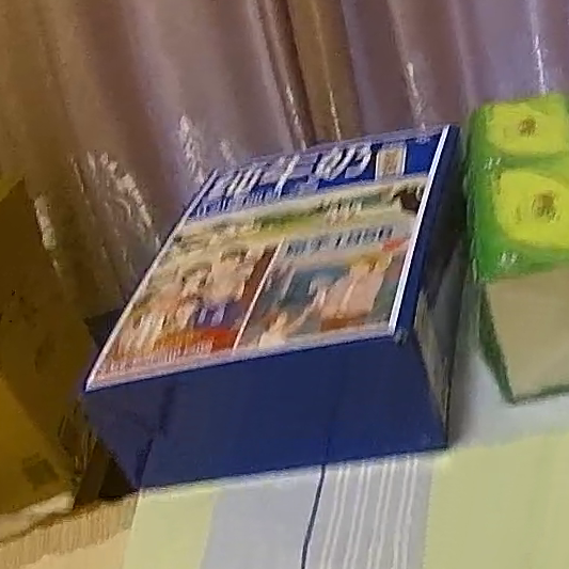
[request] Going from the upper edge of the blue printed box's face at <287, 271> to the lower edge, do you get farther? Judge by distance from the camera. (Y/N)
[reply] N
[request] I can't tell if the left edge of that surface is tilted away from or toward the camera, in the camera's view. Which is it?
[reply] away
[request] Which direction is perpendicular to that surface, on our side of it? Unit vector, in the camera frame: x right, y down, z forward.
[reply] (-0.32, -0.81, -0.49)
